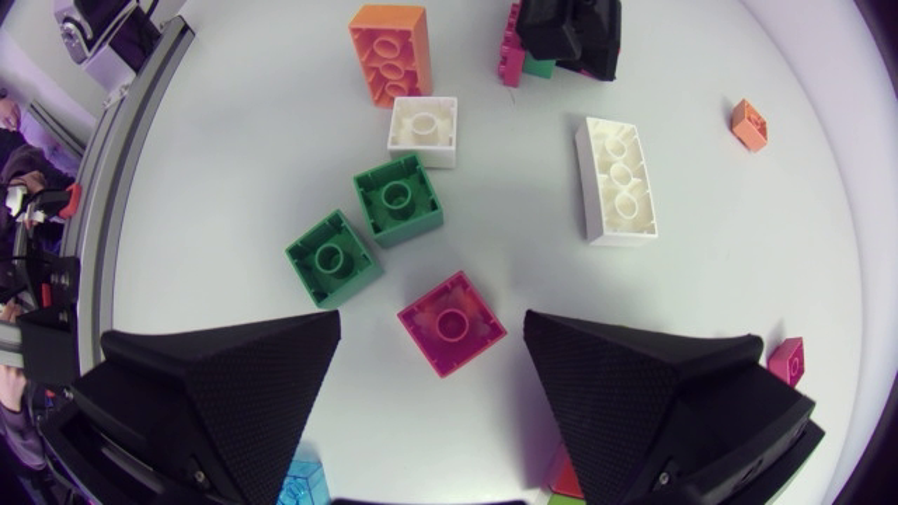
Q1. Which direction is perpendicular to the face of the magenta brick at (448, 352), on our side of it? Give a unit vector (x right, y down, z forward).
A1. x=-0.05, y=-0.35, z=-0.94

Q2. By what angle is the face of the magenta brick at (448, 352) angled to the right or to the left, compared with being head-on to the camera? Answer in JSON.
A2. {"direction": "left", "degrees": 3}

